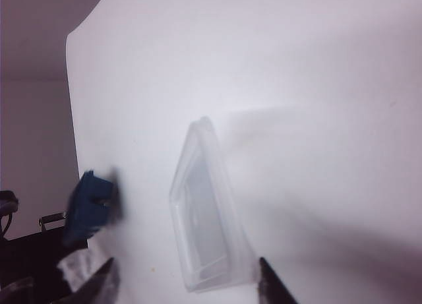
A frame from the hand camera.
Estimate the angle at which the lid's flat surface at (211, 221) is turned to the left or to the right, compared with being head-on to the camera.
to the left by 59°

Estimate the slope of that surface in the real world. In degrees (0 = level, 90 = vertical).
1°

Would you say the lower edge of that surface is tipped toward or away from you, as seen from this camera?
away from me

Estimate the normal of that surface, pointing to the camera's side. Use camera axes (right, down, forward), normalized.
x=-0.84, y=0.10, z=-0.54

